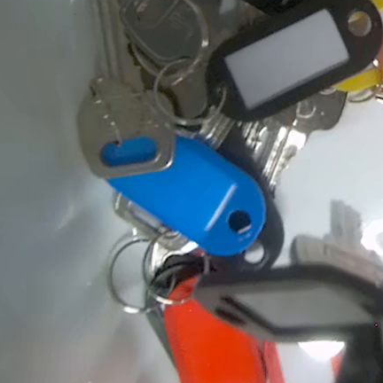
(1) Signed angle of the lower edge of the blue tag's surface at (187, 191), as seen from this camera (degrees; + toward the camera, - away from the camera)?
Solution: -15
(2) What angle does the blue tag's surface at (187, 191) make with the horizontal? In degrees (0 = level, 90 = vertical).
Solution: 7 deg
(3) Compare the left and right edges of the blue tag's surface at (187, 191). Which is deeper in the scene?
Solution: left
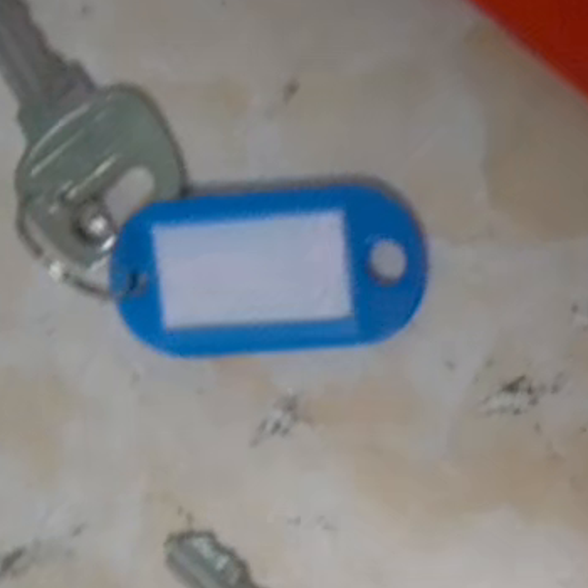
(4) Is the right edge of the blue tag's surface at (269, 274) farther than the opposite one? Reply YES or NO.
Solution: NO
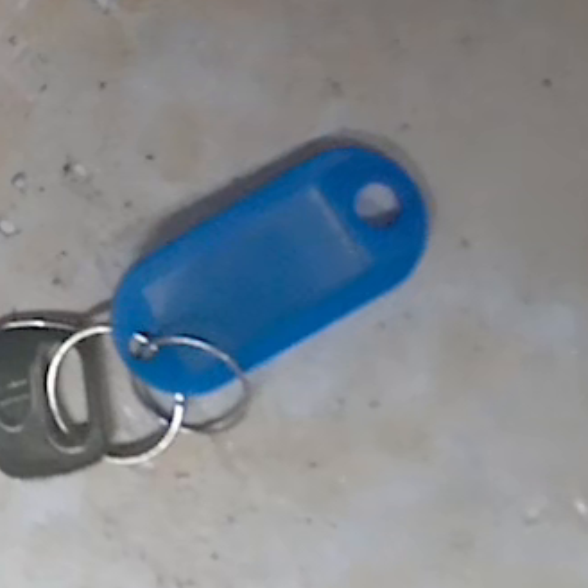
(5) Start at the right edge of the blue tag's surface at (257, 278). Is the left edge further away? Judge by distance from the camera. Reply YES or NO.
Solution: NO
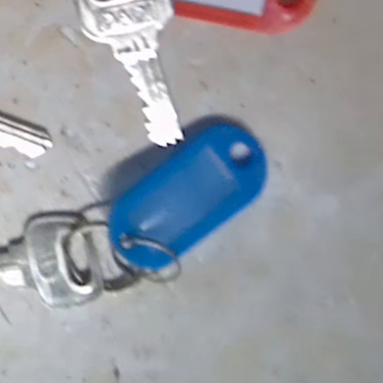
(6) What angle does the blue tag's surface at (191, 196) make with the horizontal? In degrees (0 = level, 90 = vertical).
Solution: 6 deg
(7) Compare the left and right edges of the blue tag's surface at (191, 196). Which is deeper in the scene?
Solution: right
